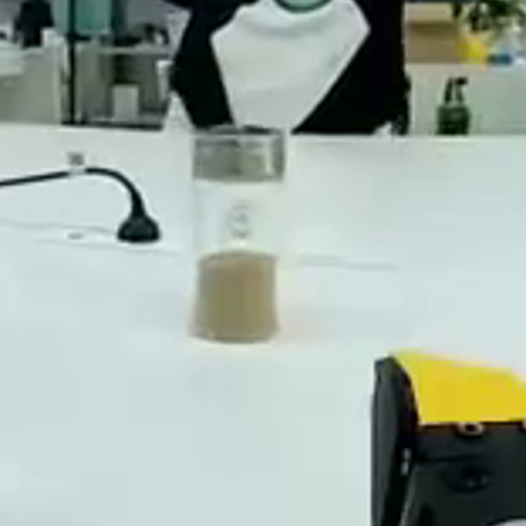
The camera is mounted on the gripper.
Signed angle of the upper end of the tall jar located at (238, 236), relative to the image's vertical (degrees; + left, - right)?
-2

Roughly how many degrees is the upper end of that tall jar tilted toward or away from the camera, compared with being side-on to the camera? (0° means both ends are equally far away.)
18 degrees toward.

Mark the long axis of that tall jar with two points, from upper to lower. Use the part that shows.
(241, 129) and (233, 342)

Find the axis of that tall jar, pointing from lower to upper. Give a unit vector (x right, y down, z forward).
[0.04, -0.94, -0.33]

